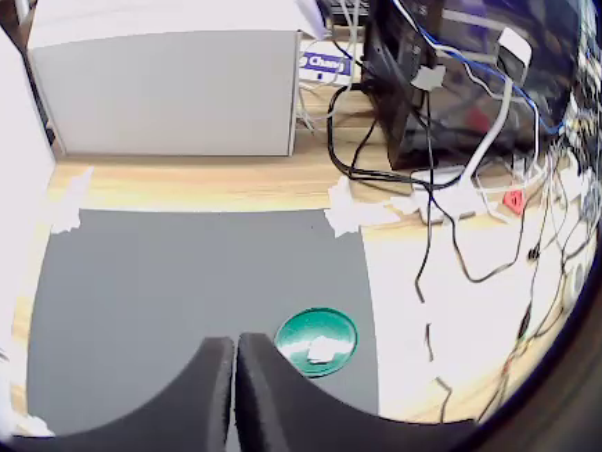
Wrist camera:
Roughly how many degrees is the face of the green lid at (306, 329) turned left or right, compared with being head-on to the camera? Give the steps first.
Normal (right, down, forward): x=0.06, y=-0.59, z=-0.80
Result: 6° right

